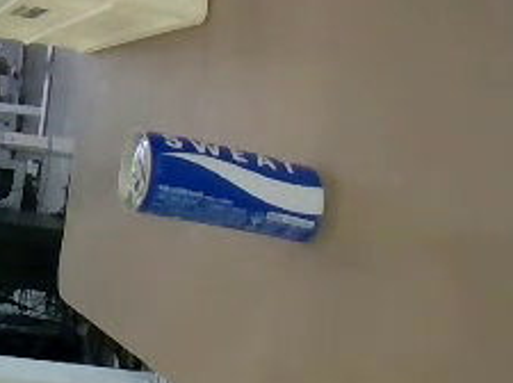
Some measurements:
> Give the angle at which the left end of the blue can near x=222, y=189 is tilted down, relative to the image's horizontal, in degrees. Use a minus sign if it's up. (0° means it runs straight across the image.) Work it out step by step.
Ends: left x=119, y=168; right x=324, y=213
Result: -12
